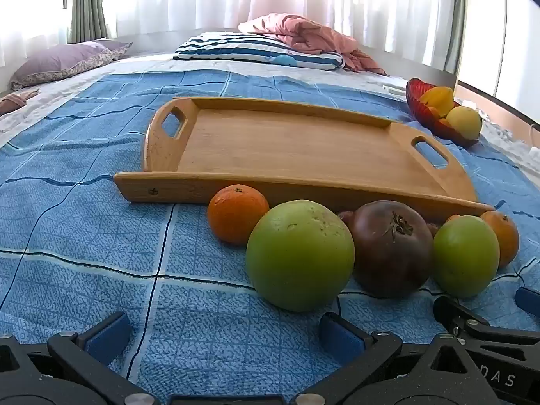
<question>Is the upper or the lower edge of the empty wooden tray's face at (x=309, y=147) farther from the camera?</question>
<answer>upper</answer>
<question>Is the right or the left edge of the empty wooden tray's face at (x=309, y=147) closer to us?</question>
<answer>left</answer>
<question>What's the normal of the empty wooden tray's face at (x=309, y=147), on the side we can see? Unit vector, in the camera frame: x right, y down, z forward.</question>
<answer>(0.12, -0.81, -0.57)</answer>
